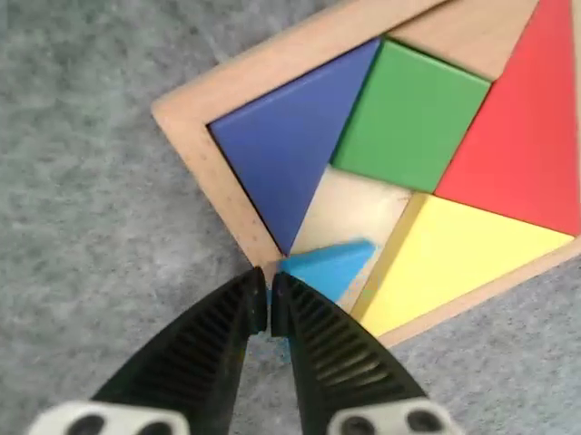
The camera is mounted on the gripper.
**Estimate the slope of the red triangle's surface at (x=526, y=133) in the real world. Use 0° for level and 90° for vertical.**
1°

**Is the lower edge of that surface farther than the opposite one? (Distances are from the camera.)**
yes

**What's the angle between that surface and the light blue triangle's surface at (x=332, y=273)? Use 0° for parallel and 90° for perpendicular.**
6°

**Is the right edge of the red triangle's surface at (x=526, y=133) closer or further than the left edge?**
further

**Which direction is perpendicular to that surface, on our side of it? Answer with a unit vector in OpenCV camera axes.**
[0.23, 0.45, -0.87]

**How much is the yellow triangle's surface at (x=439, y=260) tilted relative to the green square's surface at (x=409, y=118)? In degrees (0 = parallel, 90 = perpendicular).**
0°

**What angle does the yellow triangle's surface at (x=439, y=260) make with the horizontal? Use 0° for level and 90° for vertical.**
1°

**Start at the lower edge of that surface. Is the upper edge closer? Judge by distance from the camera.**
yes

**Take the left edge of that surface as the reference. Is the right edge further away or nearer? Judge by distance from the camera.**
further away

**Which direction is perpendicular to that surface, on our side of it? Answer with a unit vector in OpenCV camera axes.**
[0.22, 0.47, -0.86]

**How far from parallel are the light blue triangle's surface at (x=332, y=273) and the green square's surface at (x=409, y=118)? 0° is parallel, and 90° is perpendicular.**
5°

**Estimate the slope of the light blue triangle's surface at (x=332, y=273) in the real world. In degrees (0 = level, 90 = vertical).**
6°

